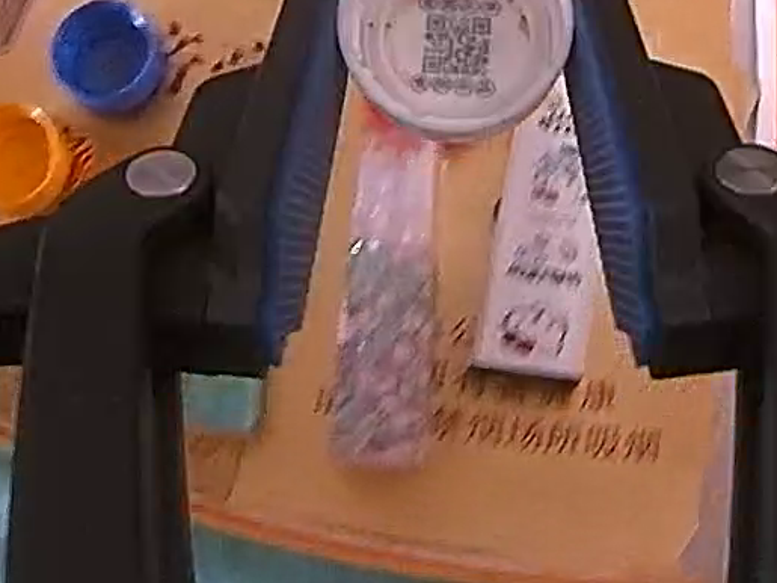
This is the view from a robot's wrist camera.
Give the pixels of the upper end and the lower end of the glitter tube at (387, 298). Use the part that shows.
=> (396, 124) and (380, 471)
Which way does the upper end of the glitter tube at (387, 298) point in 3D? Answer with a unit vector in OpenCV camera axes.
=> (0.05, -0.97, 0.23)
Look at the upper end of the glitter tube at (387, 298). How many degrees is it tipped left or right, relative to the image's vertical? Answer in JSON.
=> {"direction": "right", "degrees": 3}
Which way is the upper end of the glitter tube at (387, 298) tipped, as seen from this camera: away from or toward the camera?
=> Away.
